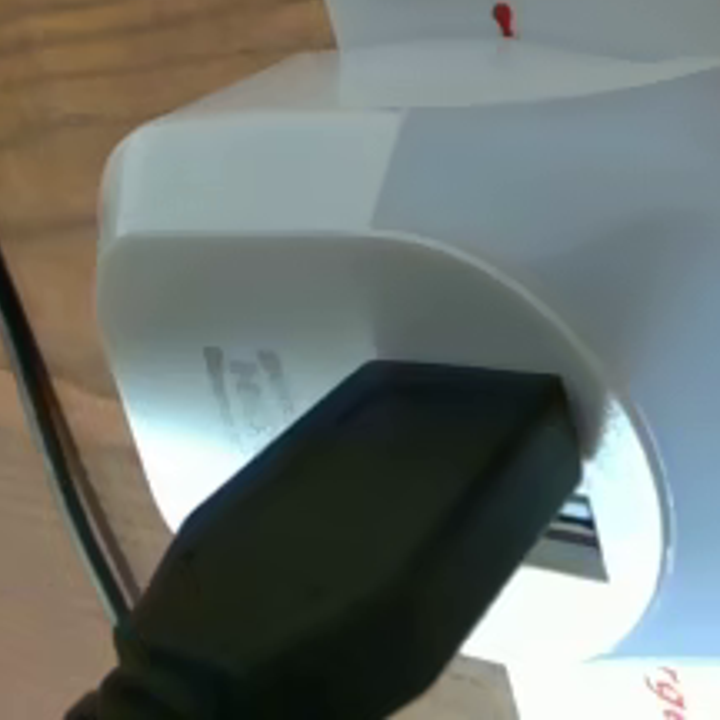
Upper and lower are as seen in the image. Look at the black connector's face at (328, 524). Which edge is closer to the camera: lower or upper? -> Lower
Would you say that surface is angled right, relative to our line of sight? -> No
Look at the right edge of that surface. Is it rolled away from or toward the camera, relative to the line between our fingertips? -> Toward
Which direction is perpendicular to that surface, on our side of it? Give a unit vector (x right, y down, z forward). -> (-0.19, -0.88, -0.44)
